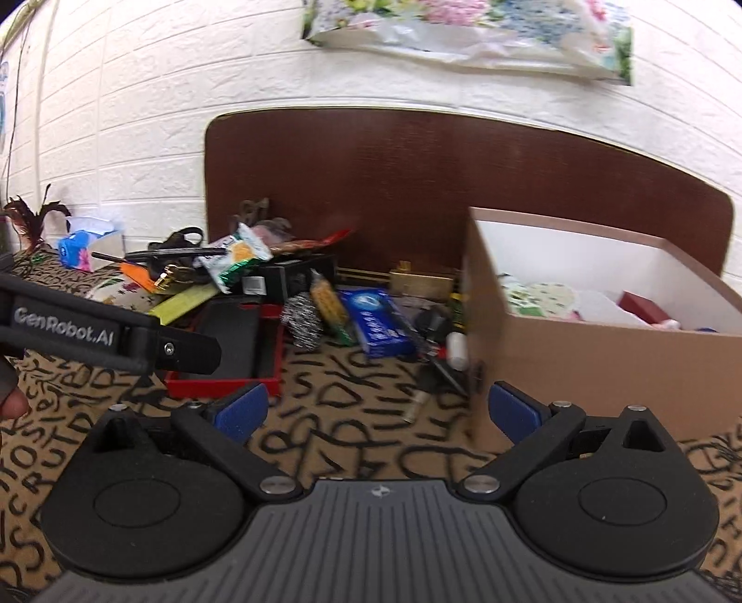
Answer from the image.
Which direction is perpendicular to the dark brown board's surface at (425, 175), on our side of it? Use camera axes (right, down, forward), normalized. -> [-0.21, 0.39, -0.90]
